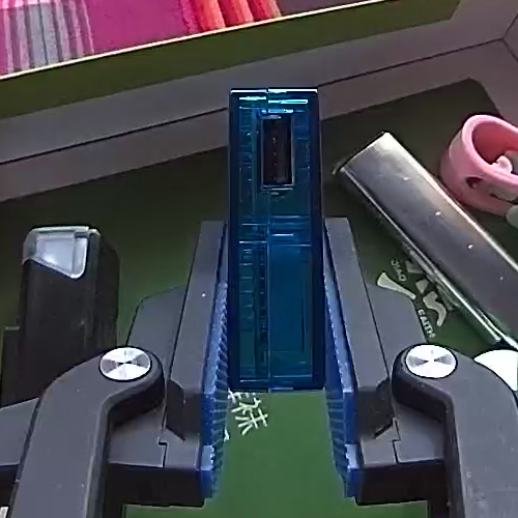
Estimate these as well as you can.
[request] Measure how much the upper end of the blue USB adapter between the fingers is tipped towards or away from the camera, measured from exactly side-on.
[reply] 2° towards the camera.
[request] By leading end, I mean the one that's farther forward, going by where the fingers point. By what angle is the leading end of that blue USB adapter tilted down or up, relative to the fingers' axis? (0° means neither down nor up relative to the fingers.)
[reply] 62° up.
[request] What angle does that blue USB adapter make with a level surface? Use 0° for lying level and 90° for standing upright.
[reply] 25°.
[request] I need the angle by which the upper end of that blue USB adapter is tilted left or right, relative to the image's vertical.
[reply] 1° left.
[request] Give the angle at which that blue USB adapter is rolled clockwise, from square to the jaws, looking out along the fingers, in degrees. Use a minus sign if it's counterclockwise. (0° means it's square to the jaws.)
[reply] -1
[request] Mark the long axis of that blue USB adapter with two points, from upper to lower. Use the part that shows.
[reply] (274,89) and (279,391)
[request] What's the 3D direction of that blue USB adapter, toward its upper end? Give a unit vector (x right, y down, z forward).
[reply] x=-0.02, y=-1.00, z=-0.06
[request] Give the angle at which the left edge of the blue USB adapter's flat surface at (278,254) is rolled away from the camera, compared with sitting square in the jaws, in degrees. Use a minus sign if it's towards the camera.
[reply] -8
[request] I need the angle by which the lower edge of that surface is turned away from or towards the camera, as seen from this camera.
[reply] 3° away from the camera.
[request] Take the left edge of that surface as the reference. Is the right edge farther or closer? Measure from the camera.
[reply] Farther.
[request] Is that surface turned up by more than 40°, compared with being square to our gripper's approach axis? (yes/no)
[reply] No.
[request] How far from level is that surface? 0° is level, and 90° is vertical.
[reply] 26°.
